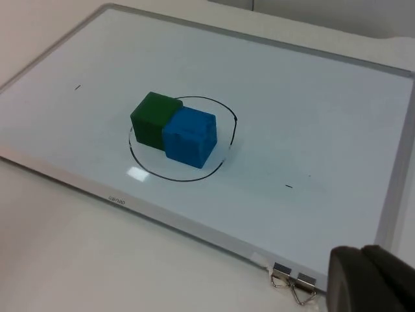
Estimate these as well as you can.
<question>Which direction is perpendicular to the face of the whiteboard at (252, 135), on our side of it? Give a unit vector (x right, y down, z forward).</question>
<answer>[-0.04, -0.67, -0.74]</answer>
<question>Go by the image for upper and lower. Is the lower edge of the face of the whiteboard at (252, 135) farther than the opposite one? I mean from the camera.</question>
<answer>No.</answer>
